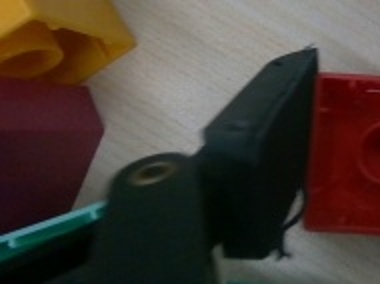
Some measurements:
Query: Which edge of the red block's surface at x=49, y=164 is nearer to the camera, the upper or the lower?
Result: The upper edge
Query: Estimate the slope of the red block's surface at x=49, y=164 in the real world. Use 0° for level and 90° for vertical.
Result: 86°
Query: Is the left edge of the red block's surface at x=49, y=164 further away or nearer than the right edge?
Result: Nearer
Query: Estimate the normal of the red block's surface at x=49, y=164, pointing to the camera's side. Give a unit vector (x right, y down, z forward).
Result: x=0.87, y=0.31, z=-0.39
